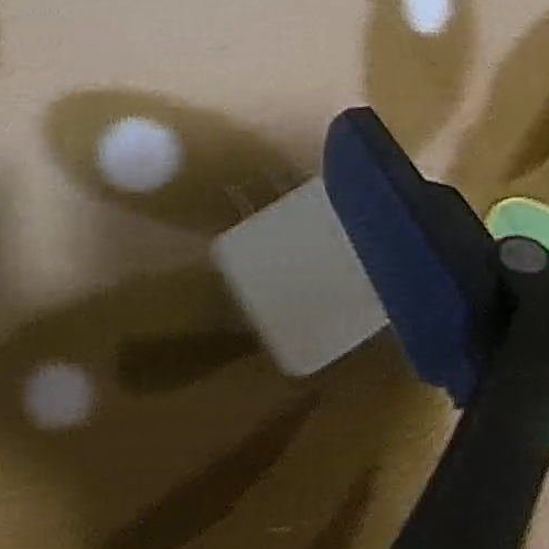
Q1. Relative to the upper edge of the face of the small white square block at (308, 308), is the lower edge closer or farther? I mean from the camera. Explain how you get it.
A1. Normal (right, down, forward): (0.11, -0.27, -0.96)
Result: closer

